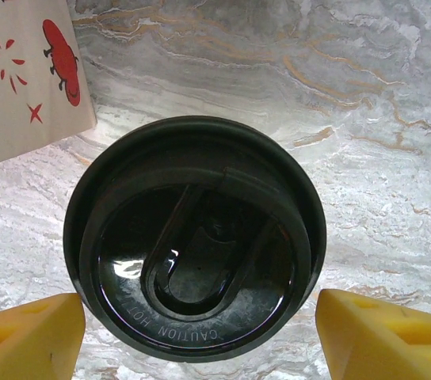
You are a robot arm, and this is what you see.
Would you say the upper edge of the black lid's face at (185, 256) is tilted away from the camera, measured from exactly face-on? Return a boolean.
false

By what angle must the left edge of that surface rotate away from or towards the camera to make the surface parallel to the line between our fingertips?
turn it 1 deg away from the camera

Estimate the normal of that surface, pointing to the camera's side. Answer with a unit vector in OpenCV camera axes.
[0.07, 0.36, -0.93]

